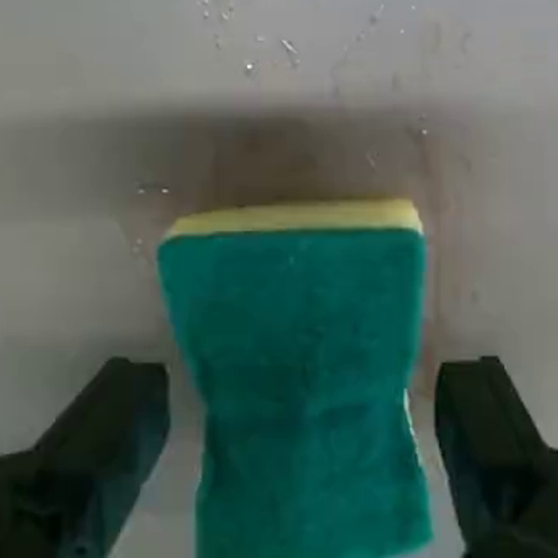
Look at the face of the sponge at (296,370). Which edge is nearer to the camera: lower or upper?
Upper
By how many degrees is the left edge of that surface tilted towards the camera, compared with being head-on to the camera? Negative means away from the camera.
-4
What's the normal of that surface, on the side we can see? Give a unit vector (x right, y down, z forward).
x=-0.08, y=0.38, z=-0.92
